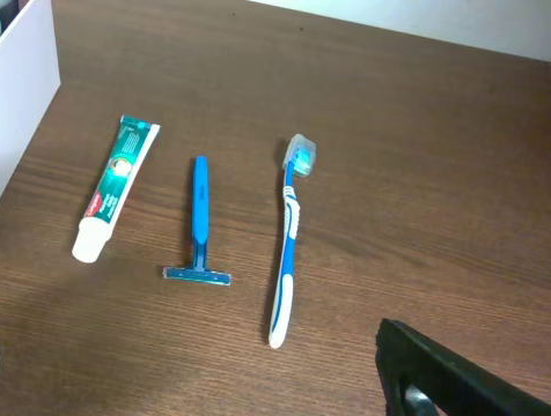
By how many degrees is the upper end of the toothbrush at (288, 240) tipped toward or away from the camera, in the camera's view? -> away by 40 degrees
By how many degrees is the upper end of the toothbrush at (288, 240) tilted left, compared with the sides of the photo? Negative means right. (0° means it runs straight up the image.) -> -5
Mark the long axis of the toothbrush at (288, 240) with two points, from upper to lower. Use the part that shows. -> (298, 134) and (278, 349)
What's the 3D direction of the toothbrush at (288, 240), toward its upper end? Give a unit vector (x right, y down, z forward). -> (0.09, -0.74, 0.66)
